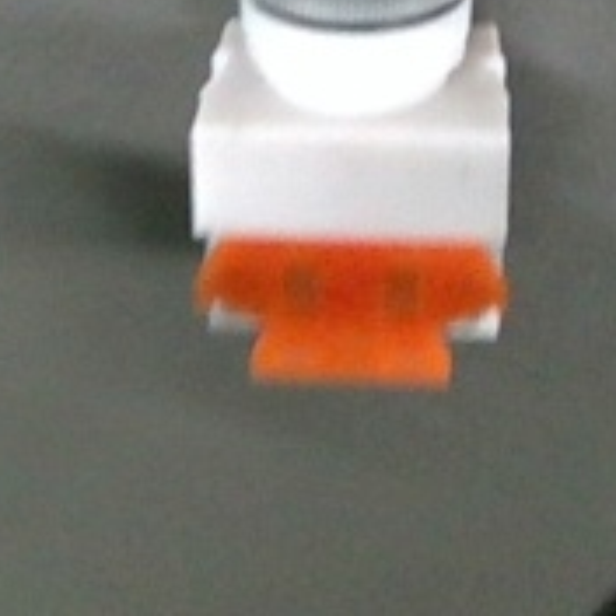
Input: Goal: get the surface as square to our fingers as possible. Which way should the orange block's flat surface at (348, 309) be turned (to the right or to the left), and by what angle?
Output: Turn it right by 4 deg
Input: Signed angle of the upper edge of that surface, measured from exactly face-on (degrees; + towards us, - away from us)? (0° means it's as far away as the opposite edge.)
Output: 29
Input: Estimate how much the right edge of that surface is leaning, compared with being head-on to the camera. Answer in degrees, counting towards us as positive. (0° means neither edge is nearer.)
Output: 5
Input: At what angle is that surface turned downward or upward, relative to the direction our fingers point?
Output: Down by 3 deg
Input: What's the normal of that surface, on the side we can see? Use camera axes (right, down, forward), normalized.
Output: [-0.10, 0.48, -0.87]
